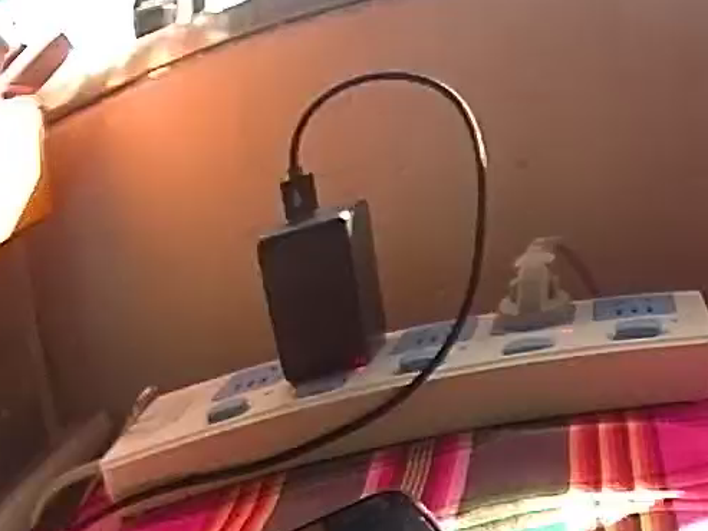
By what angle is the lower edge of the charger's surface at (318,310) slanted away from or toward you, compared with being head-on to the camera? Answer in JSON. {"direction": "away", "degrees": 17}
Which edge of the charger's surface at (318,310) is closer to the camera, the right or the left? Right.
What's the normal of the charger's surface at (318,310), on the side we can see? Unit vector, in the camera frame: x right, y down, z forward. [-0.13, 0.24, -0.96]
